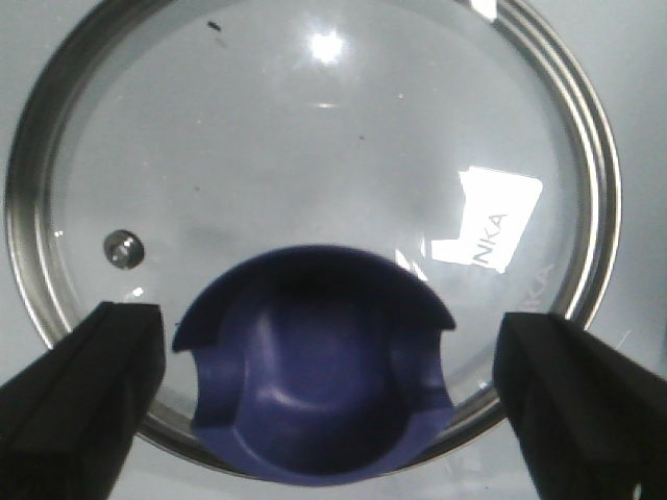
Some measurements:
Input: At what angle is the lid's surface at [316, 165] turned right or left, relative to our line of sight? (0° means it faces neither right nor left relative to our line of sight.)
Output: right by 1°
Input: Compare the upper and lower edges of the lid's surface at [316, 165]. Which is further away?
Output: the lower edge
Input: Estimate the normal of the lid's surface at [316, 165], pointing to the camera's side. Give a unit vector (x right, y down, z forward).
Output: x=0.05, y=0.43, z=-0.90
